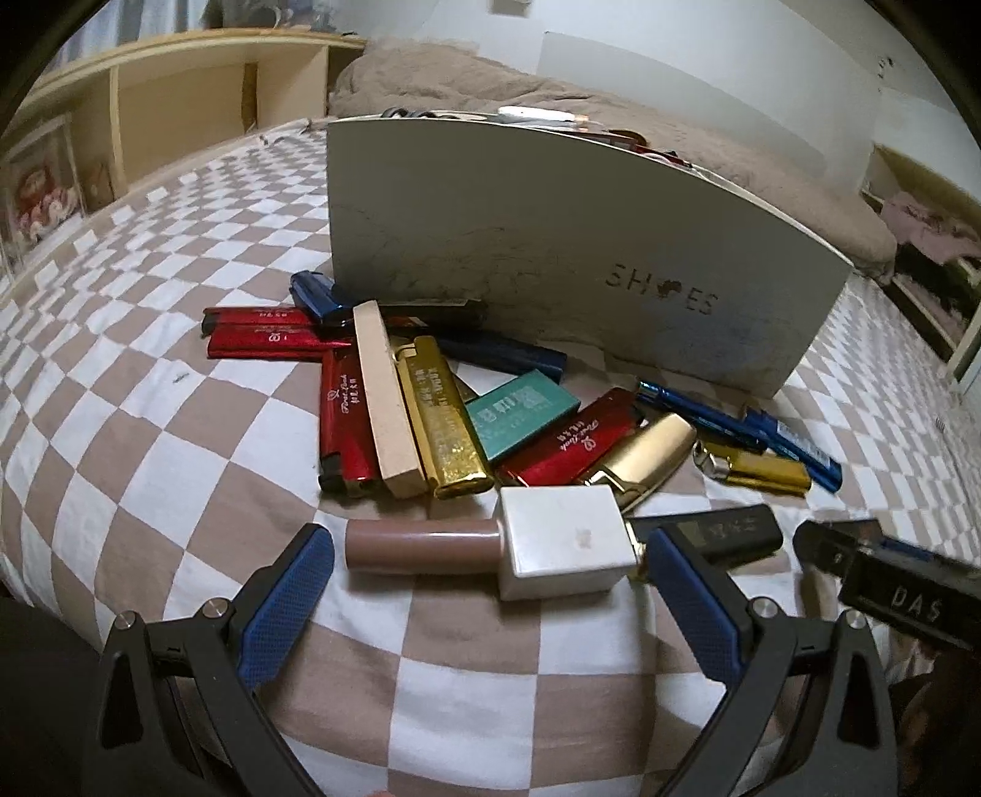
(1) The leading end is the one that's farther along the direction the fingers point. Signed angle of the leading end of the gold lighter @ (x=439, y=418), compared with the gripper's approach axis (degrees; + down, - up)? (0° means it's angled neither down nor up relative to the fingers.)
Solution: -35
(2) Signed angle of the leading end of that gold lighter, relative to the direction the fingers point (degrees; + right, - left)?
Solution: -23
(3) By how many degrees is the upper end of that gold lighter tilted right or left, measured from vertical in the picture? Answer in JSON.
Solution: {"direction": "left", "degrees": 19}
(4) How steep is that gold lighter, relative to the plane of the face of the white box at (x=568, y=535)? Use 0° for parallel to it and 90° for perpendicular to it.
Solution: 1 degree
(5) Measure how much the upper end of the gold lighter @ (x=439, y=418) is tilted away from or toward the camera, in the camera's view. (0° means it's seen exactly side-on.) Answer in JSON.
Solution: {"direction": "away", "degrees": 42}
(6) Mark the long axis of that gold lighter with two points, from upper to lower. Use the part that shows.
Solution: (x=412, y=338) and (x=467, y=497)
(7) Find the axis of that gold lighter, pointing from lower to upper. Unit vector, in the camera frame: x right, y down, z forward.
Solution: [-0.34, -0.69, 0.64]
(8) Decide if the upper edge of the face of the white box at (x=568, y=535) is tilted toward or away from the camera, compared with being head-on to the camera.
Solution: Away
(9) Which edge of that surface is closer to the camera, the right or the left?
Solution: Left
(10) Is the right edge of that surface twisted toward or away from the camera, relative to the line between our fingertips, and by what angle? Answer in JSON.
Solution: {"direction": "away", "degrees": 7}
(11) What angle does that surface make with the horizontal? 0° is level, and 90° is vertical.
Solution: 3 degrees
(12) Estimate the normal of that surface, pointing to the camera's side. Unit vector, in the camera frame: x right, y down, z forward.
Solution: [0.14, -0.72, -0.68]
